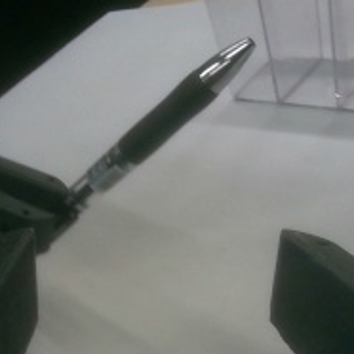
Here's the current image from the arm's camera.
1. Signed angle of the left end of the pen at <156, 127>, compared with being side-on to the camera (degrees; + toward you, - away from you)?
-22
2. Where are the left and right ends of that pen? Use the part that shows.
<70, 203> and <253, 42>
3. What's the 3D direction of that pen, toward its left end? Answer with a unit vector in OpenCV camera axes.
(-0.74, 0.56, 0.38)
